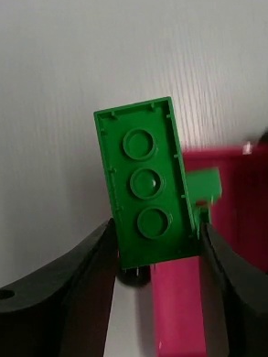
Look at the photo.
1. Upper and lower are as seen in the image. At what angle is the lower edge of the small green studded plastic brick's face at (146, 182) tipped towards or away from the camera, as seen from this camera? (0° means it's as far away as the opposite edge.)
towards the camera by 2 deg
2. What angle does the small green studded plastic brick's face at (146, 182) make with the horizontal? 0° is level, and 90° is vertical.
6 deg
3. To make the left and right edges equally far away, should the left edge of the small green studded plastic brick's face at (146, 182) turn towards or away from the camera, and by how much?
turn it towards the camera by 1 deg
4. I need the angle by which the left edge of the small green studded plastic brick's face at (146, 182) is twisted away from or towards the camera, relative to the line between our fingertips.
towards the camera by 3 deg
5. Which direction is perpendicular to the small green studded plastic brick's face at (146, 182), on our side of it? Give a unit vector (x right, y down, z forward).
x=-0.05, y=-0.05, z=-1.00
